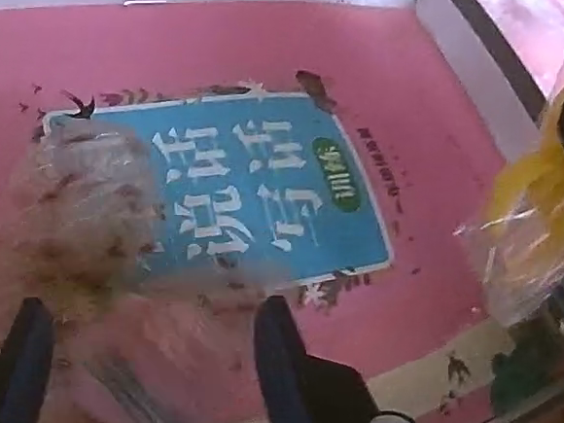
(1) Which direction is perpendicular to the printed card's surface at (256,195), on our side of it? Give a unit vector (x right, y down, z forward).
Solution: [0.35, -0.49, -0.80]
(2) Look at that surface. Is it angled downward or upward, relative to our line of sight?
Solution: Upward
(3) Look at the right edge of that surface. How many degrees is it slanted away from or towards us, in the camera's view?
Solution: 22° away from us
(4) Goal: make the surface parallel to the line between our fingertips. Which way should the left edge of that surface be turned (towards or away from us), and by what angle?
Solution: Turn it 9° away from us
